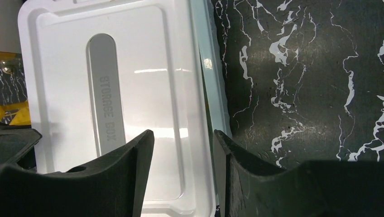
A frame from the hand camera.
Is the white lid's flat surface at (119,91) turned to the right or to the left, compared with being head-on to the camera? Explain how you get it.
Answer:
Normal (right, down, forward): [-0.21, 0.05, -0.98]
Result: Left
